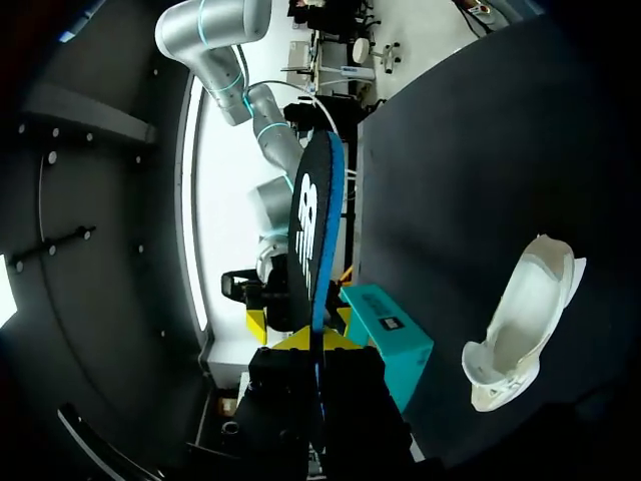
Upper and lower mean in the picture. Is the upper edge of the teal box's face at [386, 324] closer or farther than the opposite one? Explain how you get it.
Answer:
Normal (right, down, forward): (0.00, -0.98, -0.21)
Result: Farther.
